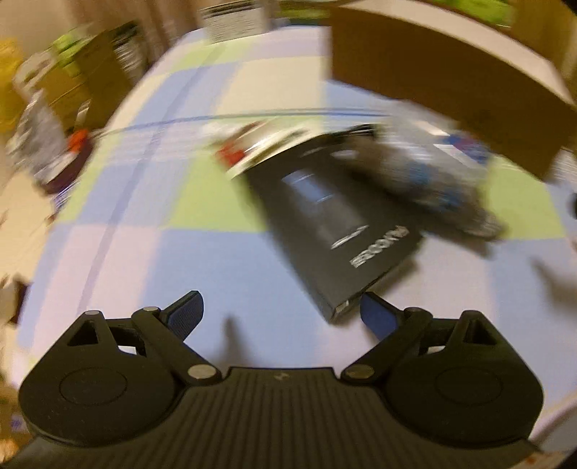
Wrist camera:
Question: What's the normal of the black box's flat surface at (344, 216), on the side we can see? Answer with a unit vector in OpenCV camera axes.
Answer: [-0.14, -0.38, -0.92]

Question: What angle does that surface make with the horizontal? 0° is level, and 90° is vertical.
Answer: 7 degrees.

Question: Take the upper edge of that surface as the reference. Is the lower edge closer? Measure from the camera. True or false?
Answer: True.

